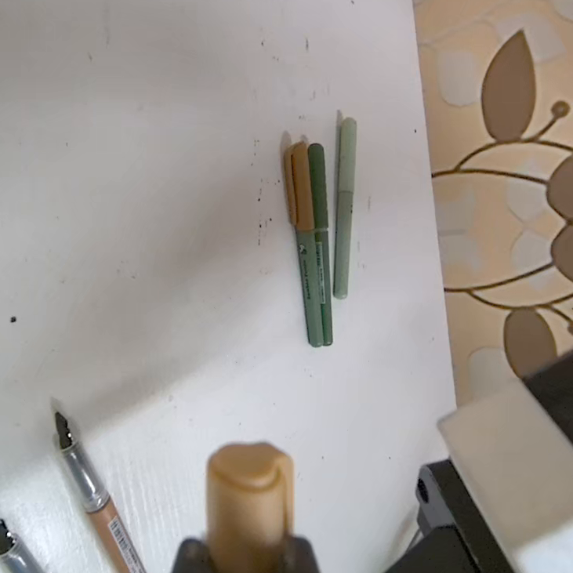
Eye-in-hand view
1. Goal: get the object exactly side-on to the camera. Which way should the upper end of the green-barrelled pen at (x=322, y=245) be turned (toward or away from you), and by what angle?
Turn it 3° away from me
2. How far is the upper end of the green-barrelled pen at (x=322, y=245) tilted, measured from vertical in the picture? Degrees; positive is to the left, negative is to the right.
3
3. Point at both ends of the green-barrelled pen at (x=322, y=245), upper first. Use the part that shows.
(x=316, y=143) and (x=328, y=345)
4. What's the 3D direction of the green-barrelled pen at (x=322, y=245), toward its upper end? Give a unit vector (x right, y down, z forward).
(-0.07, -0.99, -0.12)
